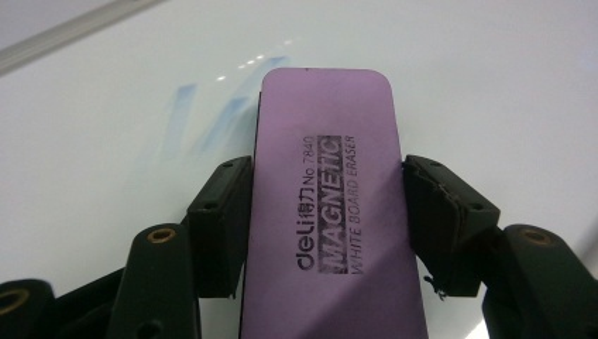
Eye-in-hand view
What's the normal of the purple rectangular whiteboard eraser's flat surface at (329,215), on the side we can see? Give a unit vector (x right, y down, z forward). (0.03, -0.44, -0.90)
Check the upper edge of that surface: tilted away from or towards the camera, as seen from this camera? away
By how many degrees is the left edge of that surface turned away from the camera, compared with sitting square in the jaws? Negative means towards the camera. -2
